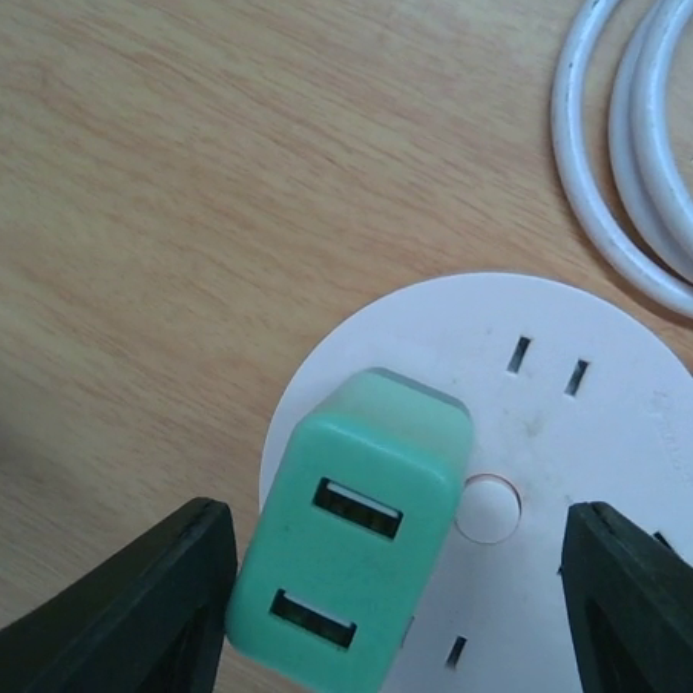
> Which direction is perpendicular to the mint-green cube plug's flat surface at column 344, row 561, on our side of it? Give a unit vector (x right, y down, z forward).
[-0.21, 0.11, -0.97]
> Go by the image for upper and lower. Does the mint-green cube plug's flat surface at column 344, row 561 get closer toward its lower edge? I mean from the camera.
No
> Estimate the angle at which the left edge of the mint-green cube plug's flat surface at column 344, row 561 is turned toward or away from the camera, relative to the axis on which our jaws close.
6 degrees away from the camera
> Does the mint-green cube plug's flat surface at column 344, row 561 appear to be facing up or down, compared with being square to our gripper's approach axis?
Up
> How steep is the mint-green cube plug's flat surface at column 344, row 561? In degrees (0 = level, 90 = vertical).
1 degree
